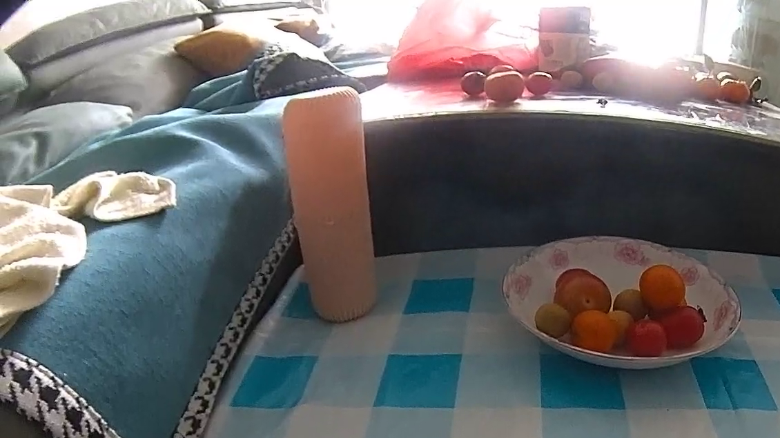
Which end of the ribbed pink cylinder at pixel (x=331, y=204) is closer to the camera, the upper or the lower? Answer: the upper end
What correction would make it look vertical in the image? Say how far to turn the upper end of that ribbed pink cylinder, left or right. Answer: turn it 8° right
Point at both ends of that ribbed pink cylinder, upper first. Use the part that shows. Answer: (x=318, y=90) and (x=351, y=319)
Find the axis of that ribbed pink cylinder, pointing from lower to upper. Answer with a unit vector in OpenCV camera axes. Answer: [-0.12, -0.93, -0.36]
